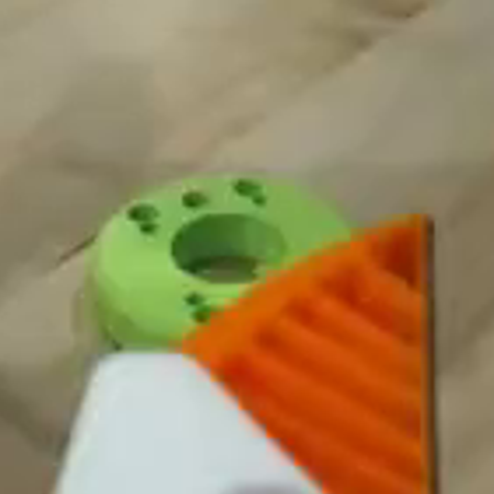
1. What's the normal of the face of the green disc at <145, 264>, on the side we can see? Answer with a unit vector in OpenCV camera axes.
[-0.01, -0.78, -0.62]
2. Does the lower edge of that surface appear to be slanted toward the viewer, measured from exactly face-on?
Yes.
